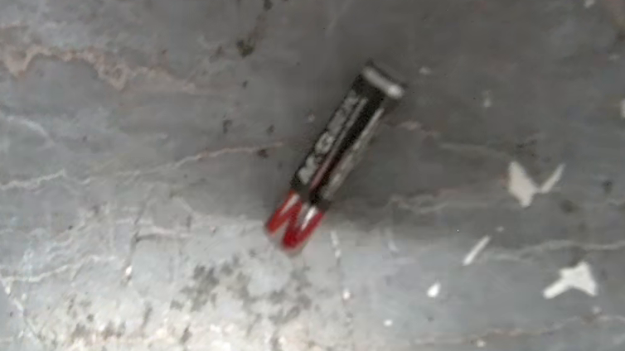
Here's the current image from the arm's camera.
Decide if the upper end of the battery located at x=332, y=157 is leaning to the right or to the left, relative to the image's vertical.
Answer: to the right
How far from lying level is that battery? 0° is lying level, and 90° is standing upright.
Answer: 3 degrees
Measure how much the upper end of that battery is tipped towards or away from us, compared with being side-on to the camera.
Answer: towards us by 10 degrees
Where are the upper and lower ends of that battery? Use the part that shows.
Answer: x=384, y=71 and x=278, y=244
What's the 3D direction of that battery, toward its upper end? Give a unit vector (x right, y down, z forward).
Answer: [0.54, -0.82, -0.21]
